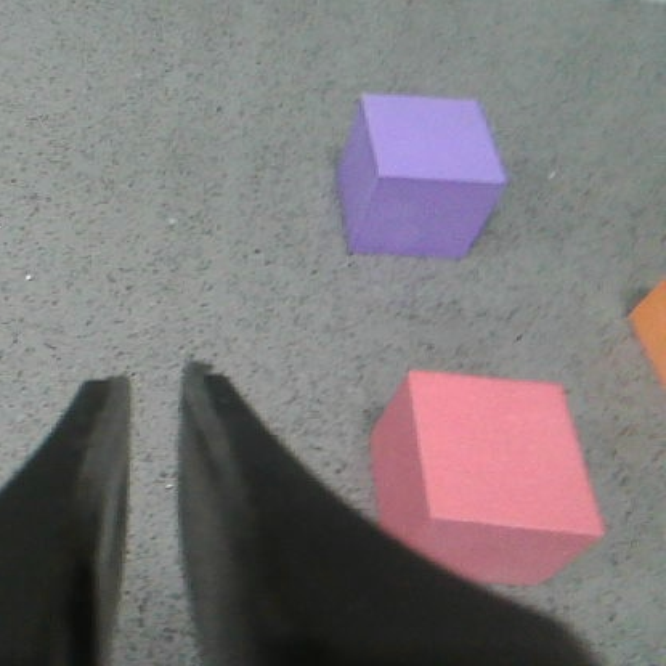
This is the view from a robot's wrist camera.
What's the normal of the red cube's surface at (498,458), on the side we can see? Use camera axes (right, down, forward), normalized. [0.21, -0.55, -0.81]
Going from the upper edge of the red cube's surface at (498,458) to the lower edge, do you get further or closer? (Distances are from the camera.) Closer
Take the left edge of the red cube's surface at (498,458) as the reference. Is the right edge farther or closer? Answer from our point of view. Farther
